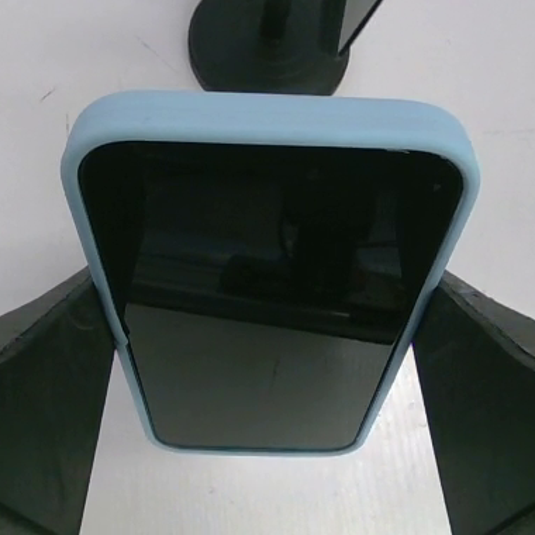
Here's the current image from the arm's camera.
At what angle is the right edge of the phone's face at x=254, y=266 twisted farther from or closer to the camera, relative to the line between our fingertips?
0°
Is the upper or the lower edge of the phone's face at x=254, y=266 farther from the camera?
lower
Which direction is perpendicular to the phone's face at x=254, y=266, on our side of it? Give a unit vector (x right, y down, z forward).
(-0.01, 0.77, -0.64)
